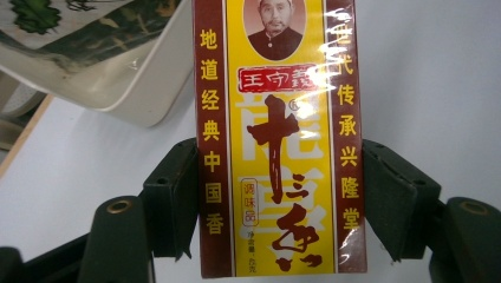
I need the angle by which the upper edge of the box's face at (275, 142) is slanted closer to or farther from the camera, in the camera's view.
0°
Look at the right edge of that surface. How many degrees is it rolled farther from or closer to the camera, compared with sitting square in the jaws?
closer to the camera by 1°
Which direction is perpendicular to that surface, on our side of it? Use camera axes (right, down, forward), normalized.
[-0.02, 0.00, -1.00]
